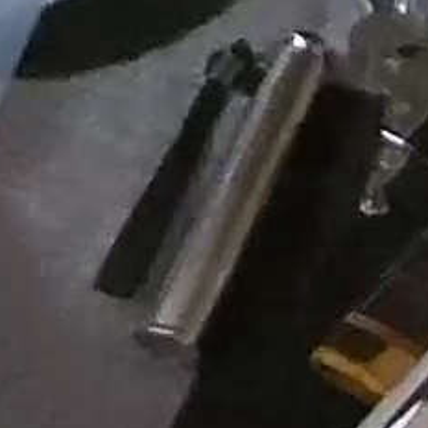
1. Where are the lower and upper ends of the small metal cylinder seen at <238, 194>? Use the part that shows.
<162, 349> and <313, 36>
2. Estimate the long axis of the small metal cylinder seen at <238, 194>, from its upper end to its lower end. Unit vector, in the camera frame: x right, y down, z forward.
x=-0.37, y=0.78, z=-0.50
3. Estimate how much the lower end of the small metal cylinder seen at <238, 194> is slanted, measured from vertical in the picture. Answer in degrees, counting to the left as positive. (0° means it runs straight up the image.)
26
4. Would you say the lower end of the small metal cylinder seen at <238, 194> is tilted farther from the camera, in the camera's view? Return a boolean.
False
